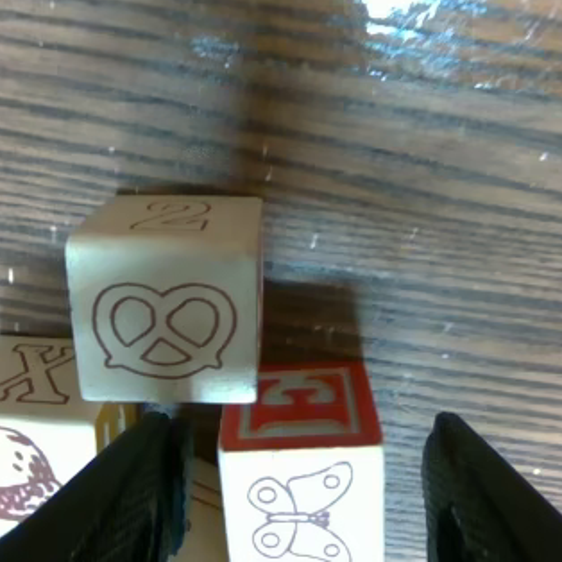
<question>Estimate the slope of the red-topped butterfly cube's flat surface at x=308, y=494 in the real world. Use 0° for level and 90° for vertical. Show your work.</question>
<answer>Normal (right, down, forward): [-0.03, 0.35, -0.94]
Up: [-0.01, 0.37, -0.93]
Result: 2 deg</answer>
